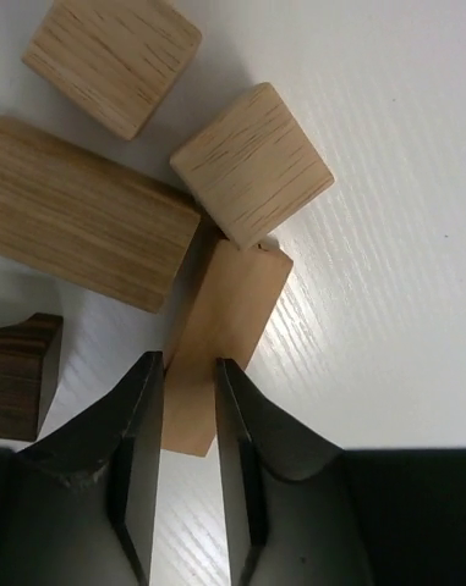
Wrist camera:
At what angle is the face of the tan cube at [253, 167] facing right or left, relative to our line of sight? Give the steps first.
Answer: Normal (right, down, forward): x=0.12, y=0.35, z=-0.93
Result: Right by 9°
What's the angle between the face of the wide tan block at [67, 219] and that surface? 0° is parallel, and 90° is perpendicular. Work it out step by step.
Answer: Normal (right, down, forward): x=0.14, y=0.34, z=-0.93
Other normal: x=0.12, y=0.35, z=-0.93
Result: 2°
